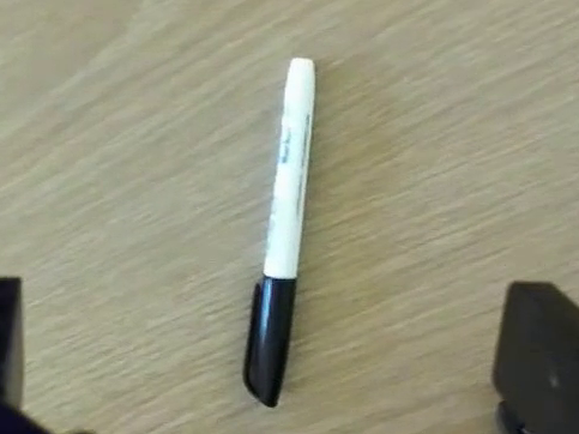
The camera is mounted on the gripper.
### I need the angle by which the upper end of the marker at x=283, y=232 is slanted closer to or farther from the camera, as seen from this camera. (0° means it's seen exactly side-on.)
closer to the camera by 6 deg

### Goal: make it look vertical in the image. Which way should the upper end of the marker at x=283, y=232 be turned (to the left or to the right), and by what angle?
turn it to the left by 7 deg

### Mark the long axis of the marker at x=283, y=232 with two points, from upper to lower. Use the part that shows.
x=304, y=59 and x=262, y=405

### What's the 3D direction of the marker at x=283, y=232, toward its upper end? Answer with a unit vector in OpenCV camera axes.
x=0.12, y=-0.99, z=-0.08

